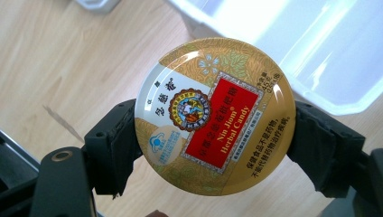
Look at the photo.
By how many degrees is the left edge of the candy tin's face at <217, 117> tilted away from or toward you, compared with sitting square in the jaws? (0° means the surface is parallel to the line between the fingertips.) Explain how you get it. Normal (right, down, forward): x=-0.03, y=0.15, z=-0.99
Line between the fingertips: x=1.00, y=0.00, z=0.00
Result: 2° away from me
